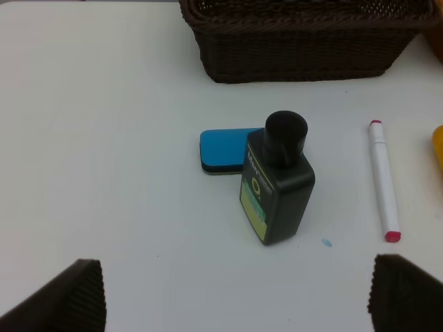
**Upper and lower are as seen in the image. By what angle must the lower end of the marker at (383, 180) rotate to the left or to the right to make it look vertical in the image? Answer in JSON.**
{"turn": "left", "degrees": 9}

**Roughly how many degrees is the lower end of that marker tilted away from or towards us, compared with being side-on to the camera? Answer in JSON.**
{"direction": "towards", "degrees": 36}

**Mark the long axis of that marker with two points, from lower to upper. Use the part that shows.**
(392, 242) and (374, 120)

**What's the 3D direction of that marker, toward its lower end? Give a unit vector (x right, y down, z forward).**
(-0.10, 0.79, -0.60)

